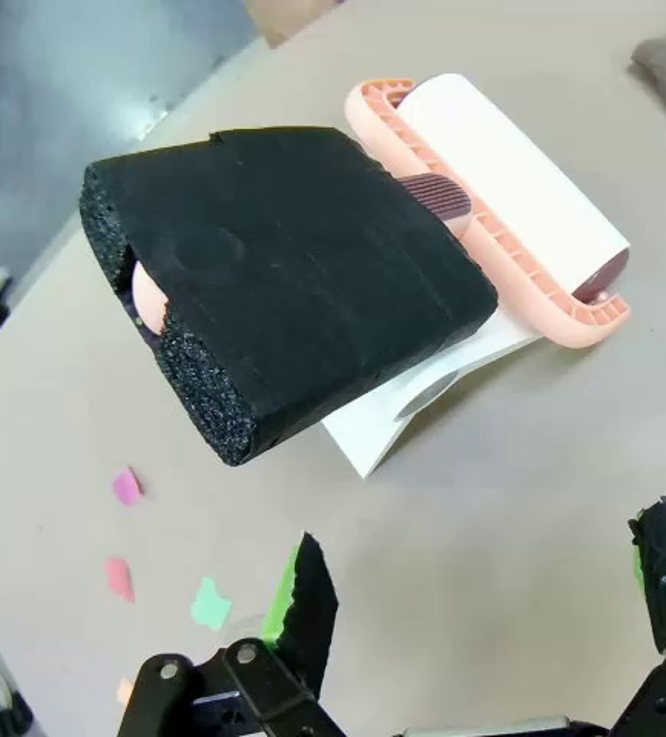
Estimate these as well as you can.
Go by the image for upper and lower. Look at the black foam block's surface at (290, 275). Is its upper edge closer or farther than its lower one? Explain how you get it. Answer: Normal (right, down, forward): (0.33, -0.51, -0.80)
Result: Farther.
